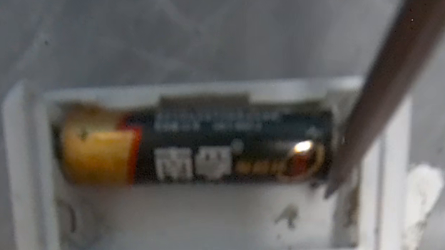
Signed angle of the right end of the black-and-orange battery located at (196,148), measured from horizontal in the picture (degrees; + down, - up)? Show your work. Ends: right (333,146); left (57,151)
Result: -1
